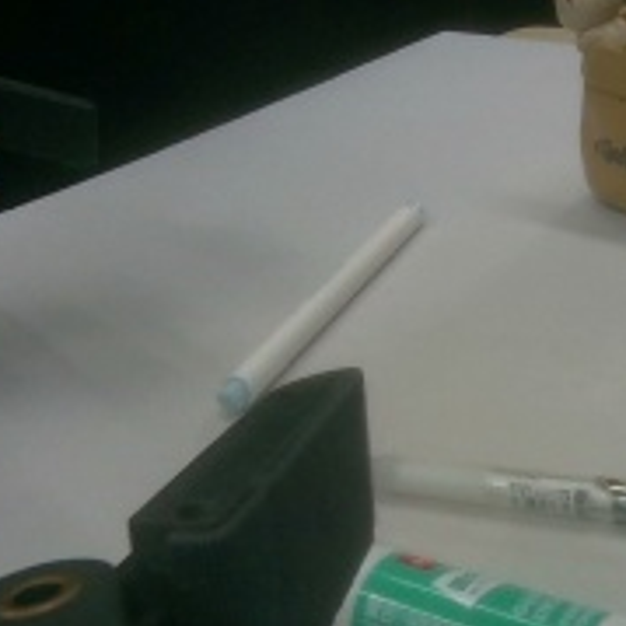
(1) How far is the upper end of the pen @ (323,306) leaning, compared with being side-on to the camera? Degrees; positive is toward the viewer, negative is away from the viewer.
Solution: -41
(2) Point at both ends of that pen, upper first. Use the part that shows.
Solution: (419,209) and (222,408)
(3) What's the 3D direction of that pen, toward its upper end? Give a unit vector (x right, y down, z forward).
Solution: x=0.54, y=-0.57, z=0.62
